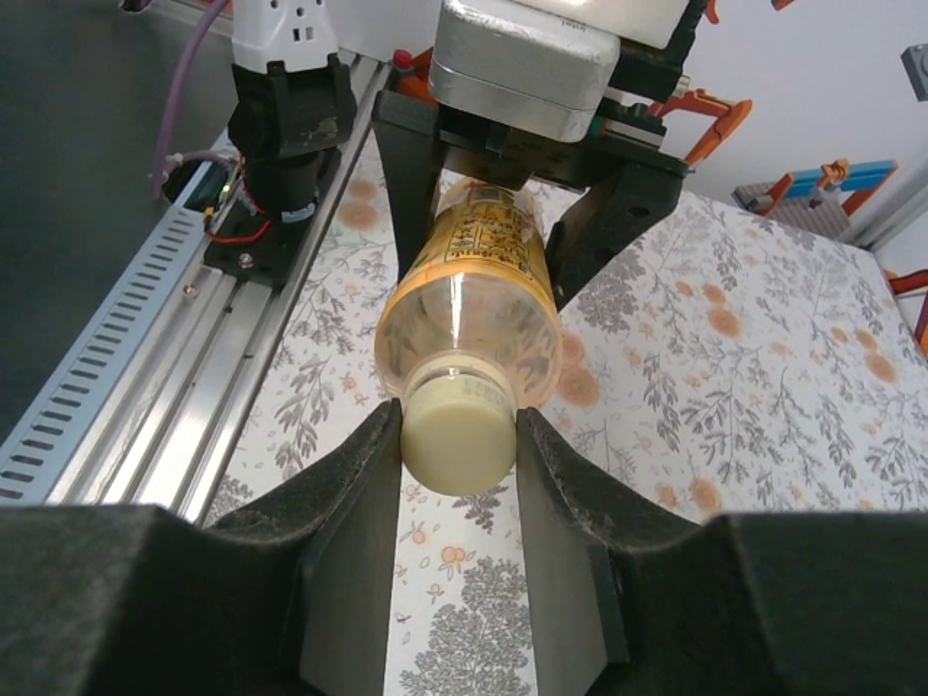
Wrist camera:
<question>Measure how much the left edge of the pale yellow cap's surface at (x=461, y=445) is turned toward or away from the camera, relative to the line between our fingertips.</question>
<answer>toward by 3°</answer>
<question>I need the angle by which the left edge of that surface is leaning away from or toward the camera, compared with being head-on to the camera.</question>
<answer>toward by 3°</answer>
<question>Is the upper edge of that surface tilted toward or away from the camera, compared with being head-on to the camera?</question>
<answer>toward</answer>
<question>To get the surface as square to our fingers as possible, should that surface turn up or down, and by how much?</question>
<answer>turn it down by 25°</answer>
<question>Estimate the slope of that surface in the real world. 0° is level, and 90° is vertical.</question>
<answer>62°</answer>
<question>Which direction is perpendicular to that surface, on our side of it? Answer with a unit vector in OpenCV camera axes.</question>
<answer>x=0.04, y=0.42, z=-0.91</answer>
